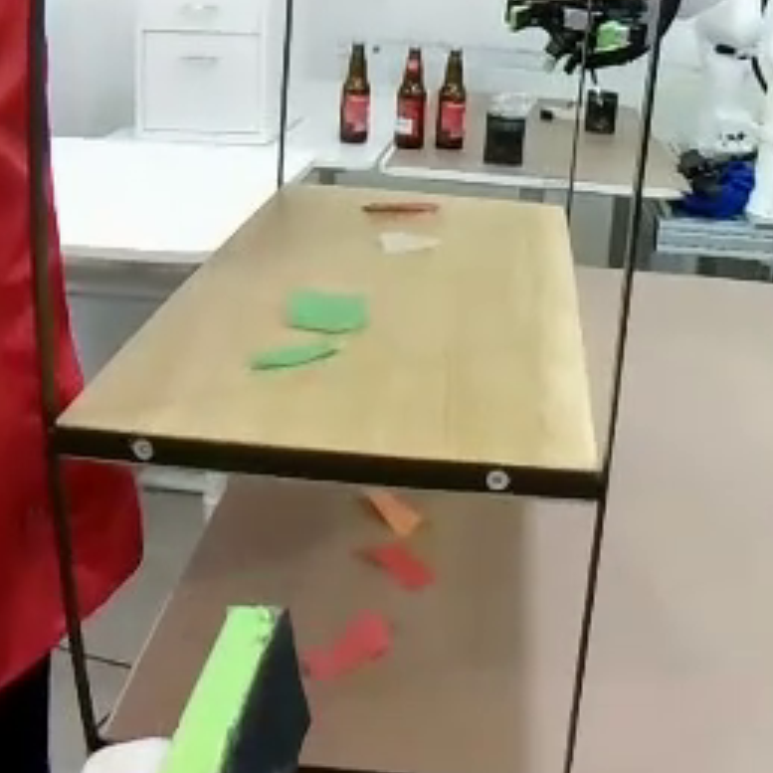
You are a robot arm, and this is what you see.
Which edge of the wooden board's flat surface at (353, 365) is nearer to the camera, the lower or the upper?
lower
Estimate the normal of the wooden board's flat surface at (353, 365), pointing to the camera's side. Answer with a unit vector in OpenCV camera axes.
(0.05, -0.92, -0.40)
